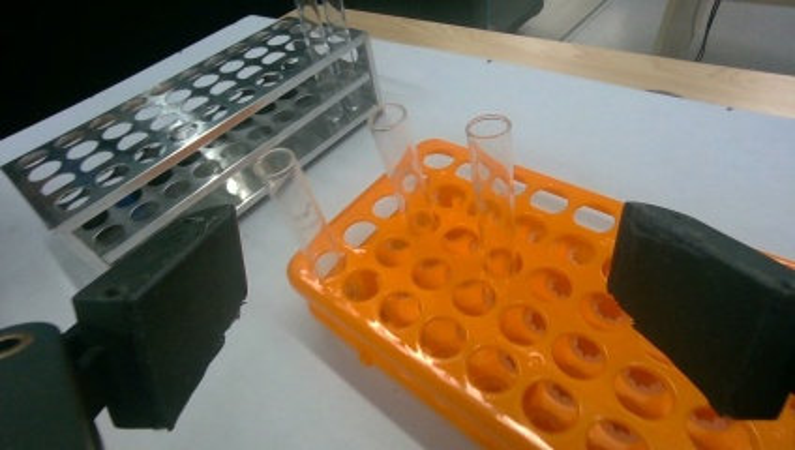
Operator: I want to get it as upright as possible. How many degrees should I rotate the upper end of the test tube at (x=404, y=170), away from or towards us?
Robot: turn it 5° away from us
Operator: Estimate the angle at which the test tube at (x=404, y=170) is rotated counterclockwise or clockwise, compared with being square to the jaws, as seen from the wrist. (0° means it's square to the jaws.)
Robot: 17° CCW
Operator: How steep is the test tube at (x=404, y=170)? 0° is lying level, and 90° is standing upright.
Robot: 83°
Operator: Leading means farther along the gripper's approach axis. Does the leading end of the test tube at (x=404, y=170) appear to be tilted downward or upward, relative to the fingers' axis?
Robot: down
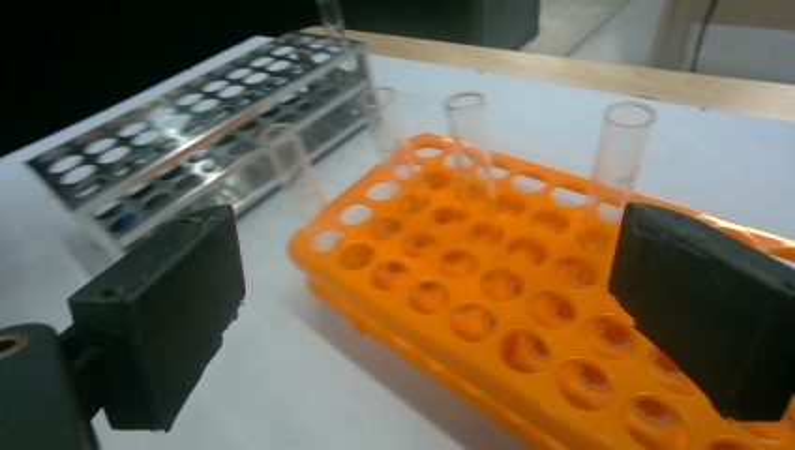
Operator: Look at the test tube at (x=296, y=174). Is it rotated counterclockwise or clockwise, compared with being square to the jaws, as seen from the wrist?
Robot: CCW
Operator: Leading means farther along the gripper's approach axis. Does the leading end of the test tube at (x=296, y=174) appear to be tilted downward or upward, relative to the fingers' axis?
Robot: down
